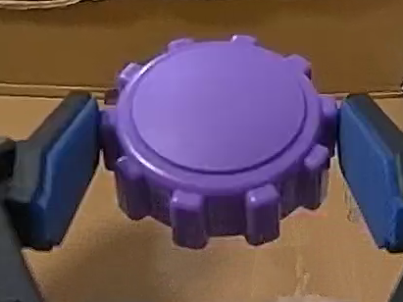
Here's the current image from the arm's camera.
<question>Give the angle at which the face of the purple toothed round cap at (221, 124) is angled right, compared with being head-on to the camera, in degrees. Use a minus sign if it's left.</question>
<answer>0</answer>
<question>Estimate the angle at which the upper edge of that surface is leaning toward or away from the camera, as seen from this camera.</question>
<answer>Away from the camera by 41 degrees</answer>
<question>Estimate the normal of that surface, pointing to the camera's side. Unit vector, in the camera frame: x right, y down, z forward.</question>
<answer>x=-0.02, y=-0.62, z=-0.78</answer>
